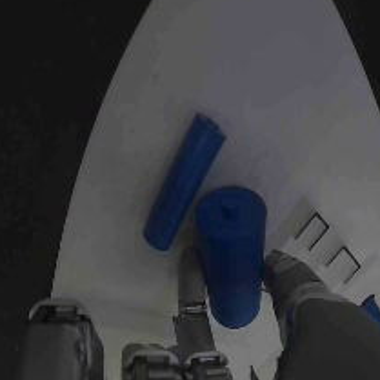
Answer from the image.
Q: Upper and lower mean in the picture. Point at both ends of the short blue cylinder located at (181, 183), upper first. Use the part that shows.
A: (213, 121) and (153, 246)
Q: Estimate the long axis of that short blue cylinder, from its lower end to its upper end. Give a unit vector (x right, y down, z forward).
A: (0.50, -0.82, -0.29)
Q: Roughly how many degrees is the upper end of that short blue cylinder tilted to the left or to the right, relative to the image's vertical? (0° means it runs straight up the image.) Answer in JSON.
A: {"direction": "right", "degrees": 26}
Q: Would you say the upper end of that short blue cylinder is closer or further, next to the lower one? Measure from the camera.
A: Closer
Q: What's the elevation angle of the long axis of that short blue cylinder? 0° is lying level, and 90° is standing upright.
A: 1°
